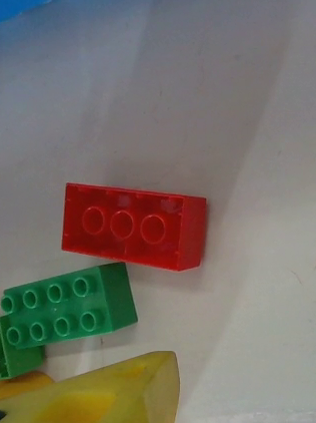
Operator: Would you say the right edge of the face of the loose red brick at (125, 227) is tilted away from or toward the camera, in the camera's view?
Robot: Toward
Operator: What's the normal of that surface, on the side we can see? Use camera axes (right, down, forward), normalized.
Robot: (-0.52, -0.05, -0.85)
